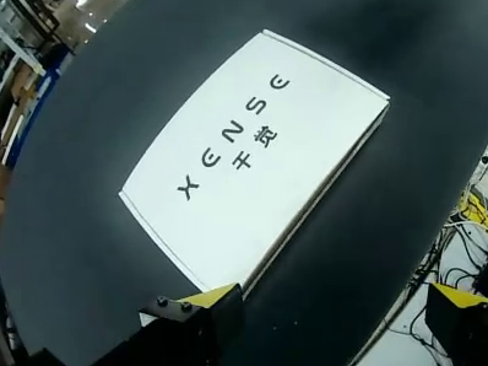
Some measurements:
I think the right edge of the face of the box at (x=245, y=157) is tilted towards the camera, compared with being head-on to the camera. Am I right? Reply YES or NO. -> YES
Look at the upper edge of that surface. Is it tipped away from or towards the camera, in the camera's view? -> Away from the camera
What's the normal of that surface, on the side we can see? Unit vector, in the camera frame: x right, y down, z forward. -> x=-0.29, y=-0.27, z=-0.92
